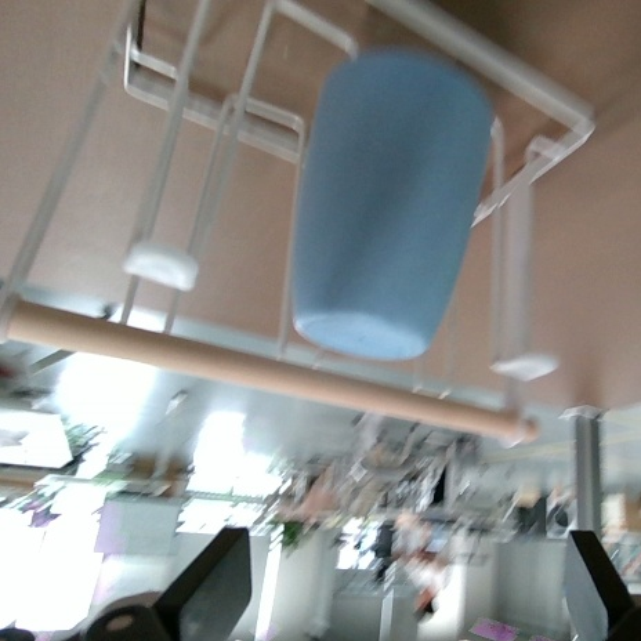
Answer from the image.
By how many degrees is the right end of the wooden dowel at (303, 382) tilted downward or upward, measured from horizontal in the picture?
12° down.
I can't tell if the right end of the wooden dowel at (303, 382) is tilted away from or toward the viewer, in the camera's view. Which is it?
Away.
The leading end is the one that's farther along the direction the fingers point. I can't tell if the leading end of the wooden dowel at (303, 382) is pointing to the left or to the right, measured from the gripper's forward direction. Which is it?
Right.
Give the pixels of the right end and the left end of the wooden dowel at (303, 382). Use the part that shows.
(539, 434) and (10, 317)
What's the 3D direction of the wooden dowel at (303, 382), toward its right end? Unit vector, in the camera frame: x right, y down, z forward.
[0.92, 0.27, 0.30]
